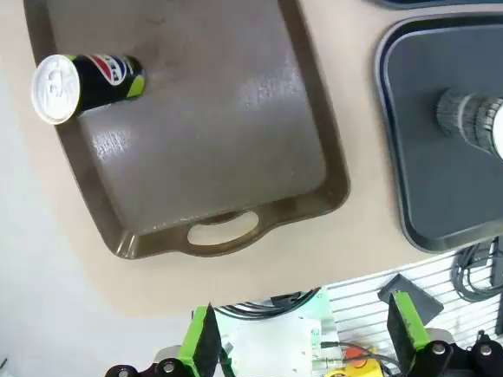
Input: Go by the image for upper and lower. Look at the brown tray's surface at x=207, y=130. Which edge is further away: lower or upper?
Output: Lower
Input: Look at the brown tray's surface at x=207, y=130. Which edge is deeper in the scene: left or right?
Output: Left
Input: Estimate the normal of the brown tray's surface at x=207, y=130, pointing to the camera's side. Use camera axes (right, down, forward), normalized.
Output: x=-0.11, y=0.34, z=-0.93
